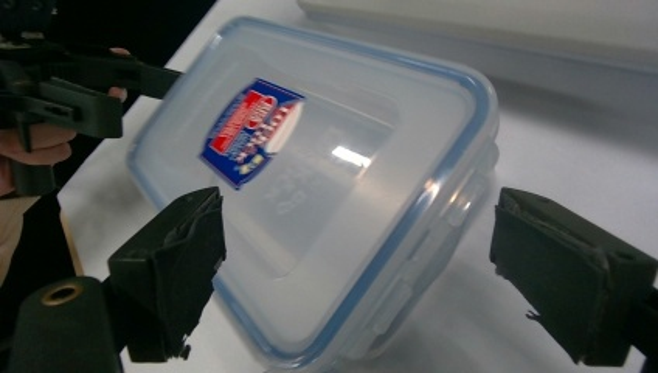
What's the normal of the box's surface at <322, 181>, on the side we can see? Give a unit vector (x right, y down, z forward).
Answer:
x=-0.45, y=-0.41, z=-0.79
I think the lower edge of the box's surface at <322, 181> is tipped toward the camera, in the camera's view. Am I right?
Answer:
yes
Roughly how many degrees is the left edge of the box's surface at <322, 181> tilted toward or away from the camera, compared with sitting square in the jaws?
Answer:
away by 27 degrees
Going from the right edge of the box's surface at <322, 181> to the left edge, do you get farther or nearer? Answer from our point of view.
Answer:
farther
